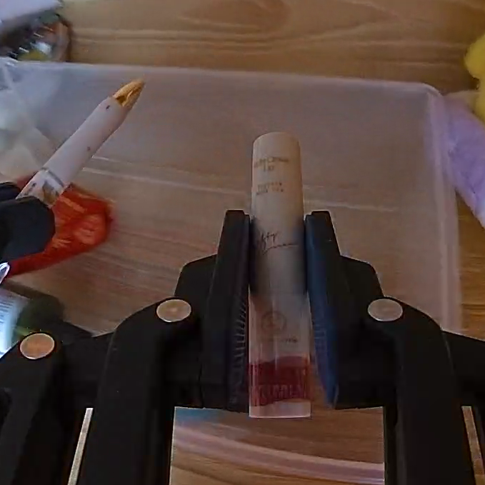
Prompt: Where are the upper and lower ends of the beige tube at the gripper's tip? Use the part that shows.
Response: (279, 132) and (280, 418)

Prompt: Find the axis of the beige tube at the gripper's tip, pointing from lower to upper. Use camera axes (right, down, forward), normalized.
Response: x=0.03, y=-0.94, z=0.35

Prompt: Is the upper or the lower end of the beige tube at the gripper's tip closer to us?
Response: The lower end.

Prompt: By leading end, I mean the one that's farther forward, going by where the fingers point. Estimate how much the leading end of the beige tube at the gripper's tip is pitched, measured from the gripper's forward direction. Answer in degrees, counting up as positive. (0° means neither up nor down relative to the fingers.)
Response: 39

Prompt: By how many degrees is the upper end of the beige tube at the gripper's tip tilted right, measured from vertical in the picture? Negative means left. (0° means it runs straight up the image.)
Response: 0

